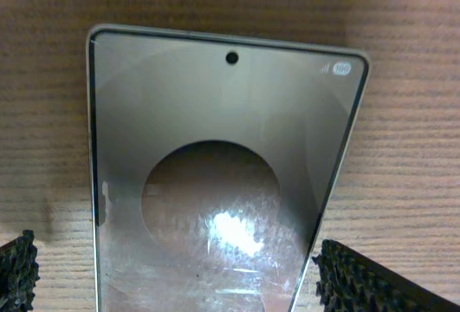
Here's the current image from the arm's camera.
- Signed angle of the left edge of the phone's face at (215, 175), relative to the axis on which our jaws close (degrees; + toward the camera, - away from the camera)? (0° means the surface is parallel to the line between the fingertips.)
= 2
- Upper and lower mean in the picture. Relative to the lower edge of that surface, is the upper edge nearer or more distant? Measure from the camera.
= nearer
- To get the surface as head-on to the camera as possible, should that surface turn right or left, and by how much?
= turn it left by 8°
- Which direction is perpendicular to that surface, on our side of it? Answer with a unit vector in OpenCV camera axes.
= (0.17, 0.36, -0.92)
